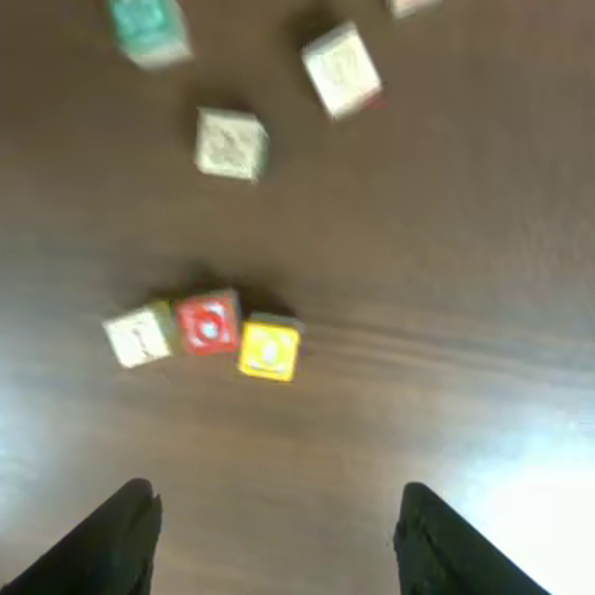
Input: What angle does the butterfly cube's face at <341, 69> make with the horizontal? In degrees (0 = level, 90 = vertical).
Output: 3°
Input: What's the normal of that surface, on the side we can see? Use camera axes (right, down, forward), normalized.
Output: x=-0.11, y=0.25, z=-0.96
